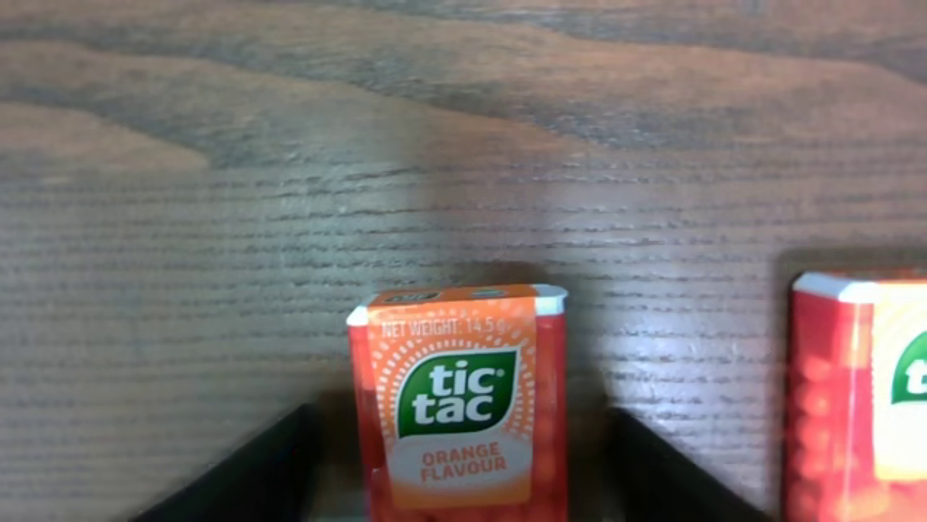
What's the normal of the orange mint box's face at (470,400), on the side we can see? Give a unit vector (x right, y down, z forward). x=0.01, y=0.09, z=-1.00
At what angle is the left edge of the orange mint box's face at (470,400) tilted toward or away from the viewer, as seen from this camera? Toward by 1 deg.
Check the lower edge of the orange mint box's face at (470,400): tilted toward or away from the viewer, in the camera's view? Away.
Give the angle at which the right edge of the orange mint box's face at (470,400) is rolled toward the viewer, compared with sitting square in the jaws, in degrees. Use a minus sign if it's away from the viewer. -3
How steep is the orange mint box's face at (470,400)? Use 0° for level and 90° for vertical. 0 deg.
